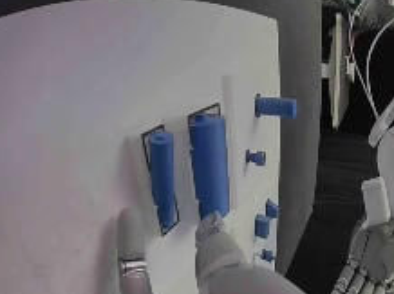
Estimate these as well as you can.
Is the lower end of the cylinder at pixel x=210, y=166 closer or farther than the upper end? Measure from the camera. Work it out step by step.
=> Ends: lower x=214, y=216; upper x=206, y=114
Axis, upper to lower (right, down, forward): x=0.12, y=0.95, z=0.29
Result: farther
